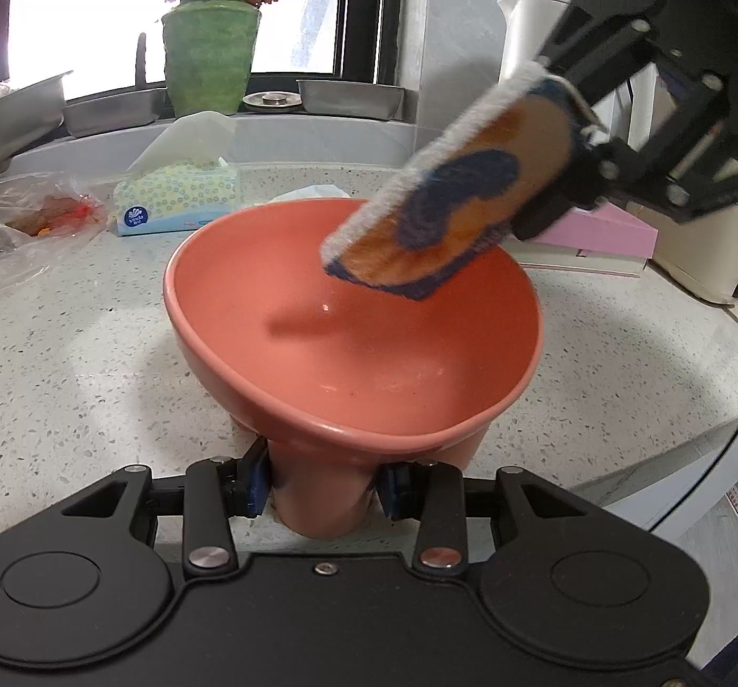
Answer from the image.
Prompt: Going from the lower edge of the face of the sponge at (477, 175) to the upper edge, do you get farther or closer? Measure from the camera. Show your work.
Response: Normal (right, down, forward): x=0.19, y=0.86, z=-0.48
Result: Closer.

